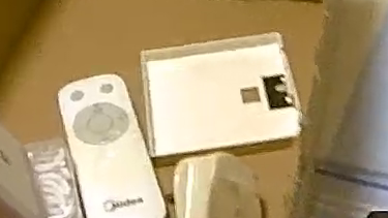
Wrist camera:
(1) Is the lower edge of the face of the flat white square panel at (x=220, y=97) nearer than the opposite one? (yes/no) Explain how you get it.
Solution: Normal (right, down, forward): [-0.05, -0.69, -0.72]
Result: Yes.
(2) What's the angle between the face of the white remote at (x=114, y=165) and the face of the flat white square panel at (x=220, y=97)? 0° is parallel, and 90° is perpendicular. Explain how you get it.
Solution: Normal (right, down, forward): [-0.05, -0.67, -0.74]
Other normal: [-0.05, -0.69, -0.72]
Result: 2°.
